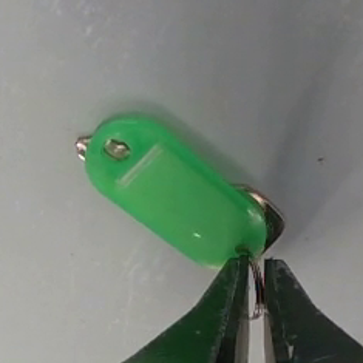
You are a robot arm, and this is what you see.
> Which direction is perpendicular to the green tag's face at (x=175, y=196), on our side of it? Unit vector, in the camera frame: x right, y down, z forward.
(-0.11, 0.48, -0.87)
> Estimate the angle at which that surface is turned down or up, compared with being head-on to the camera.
30 degrees down
